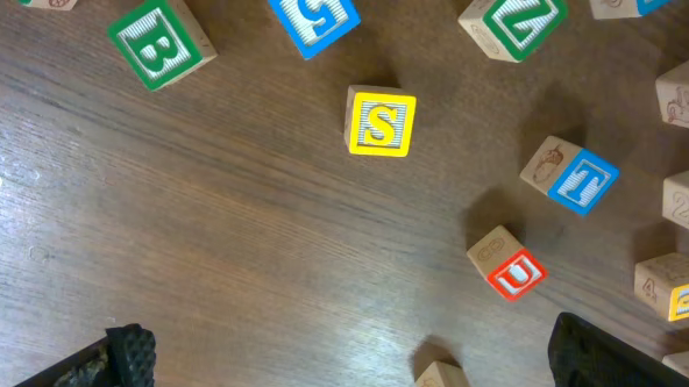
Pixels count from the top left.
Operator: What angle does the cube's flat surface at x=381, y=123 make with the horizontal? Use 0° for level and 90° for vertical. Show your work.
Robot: Normal (right, down, forward): x=0.07, y=0.39, z=-0.92
Up: x=0.08, y=0.39, z=-0.92
Result: 0°
